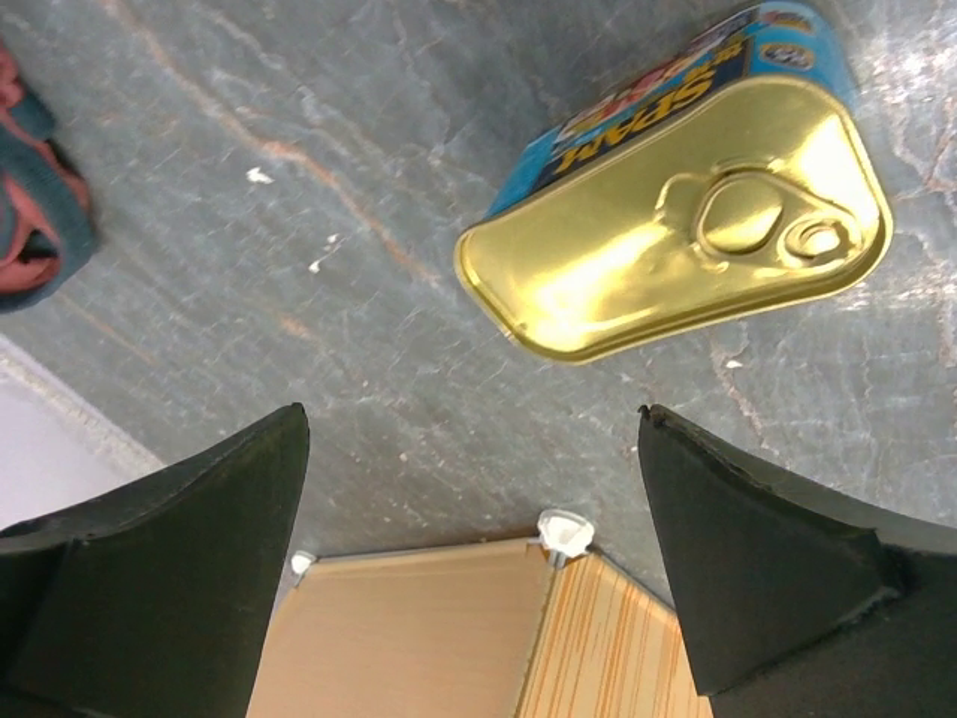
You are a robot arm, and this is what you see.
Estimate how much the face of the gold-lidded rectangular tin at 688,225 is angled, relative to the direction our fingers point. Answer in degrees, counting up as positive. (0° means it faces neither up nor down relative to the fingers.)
1
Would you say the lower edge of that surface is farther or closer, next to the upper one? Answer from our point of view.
Farther.
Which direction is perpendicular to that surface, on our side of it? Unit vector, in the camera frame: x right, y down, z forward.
[-0.33, 0.72, -0.61]
